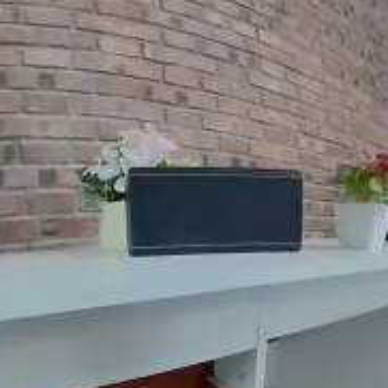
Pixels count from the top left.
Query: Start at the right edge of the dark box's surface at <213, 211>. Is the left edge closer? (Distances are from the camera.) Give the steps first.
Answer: Normal (right, down, forward): (0.21, -0.04, -0.98)
Result: Yes
